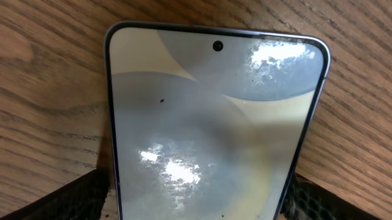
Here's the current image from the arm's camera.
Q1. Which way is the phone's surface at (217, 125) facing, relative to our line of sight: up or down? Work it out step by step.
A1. Normal (right, down, forward): [0.01, 0.35, -0.94]
Result: Down

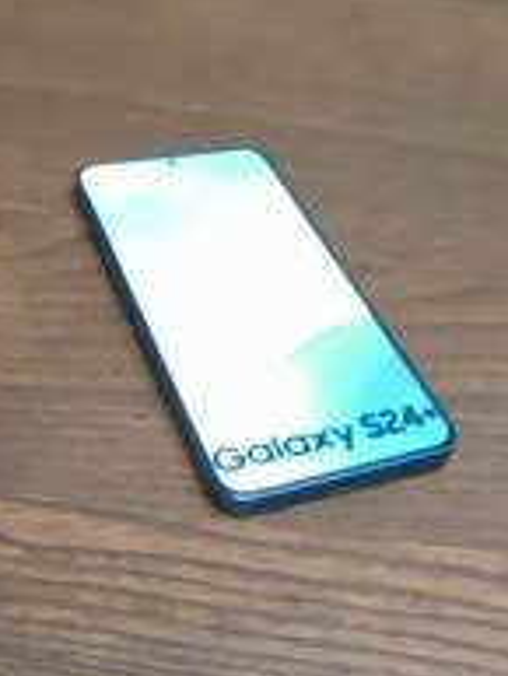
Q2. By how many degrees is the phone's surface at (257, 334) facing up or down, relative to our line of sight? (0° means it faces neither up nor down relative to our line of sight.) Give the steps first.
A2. Normal (right, down, forward): [0.12, -0.73, -0.67]
Result: 47 degrees up

